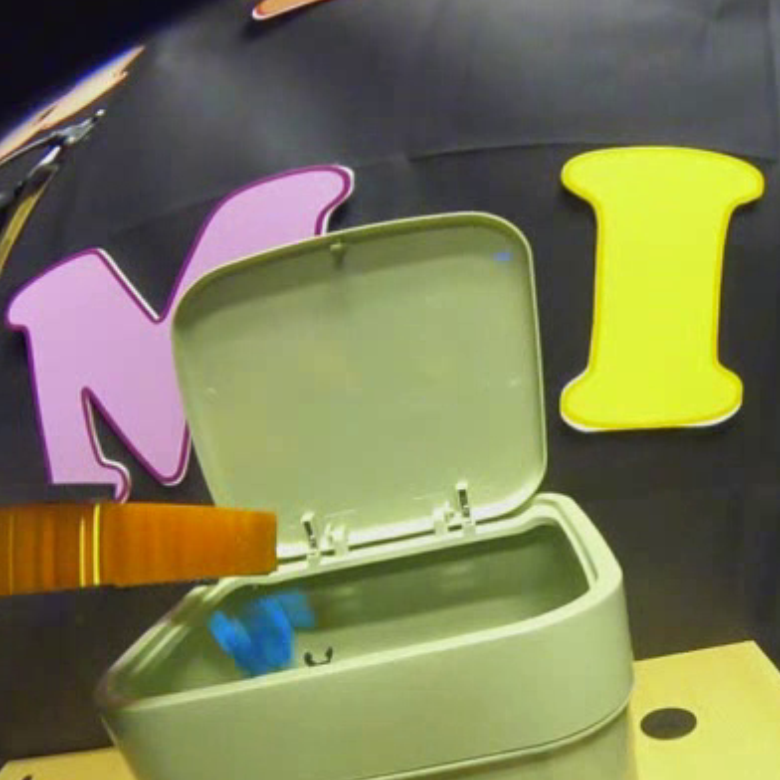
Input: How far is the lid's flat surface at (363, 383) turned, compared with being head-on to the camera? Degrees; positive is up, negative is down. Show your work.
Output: Normal (right, down, forward): (-0.09, 0.17, -0.98)
Result: -9
